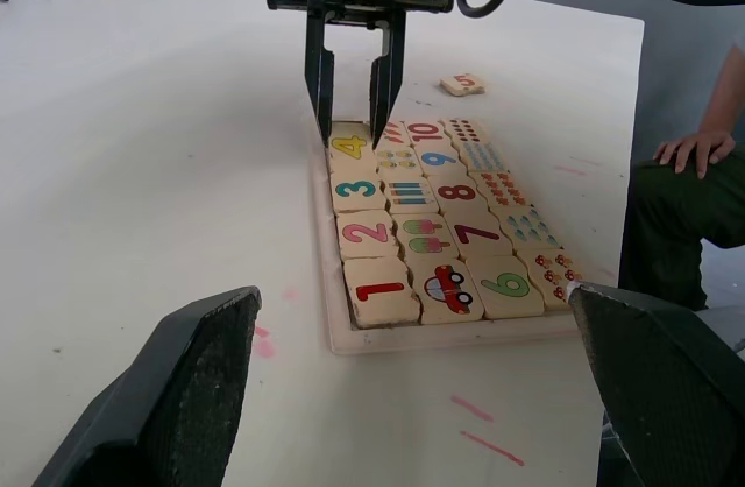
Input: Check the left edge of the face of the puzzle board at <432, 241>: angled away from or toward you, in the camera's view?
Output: toward me
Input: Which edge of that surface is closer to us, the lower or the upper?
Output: the lower edge
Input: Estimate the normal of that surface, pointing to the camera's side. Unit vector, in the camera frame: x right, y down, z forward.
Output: (0.09, -0.76, -0.64)
